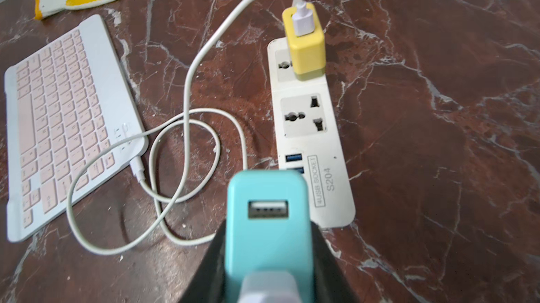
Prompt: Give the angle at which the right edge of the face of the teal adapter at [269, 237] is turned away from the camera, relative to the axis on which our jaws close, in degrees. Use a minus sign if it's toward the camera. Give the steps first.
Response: Normal (right, down, forward): x=0.02, y=-0.19, z=-0.98
Line between the fingertips: x=1.00, y=0.01, z=0.01
Result: 1

